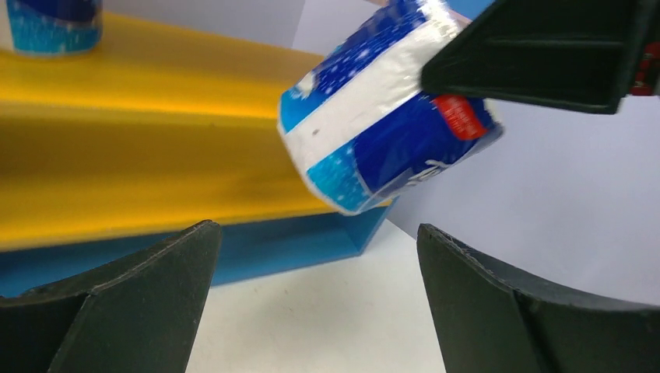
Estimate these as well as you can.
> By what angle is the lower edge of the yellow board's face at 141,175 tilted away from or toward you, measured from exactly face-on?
Toward me by 49 deg.
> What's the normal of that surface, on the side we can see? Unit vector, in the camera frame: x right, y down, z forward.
x=0.36, y=-0.74, z=-0.57
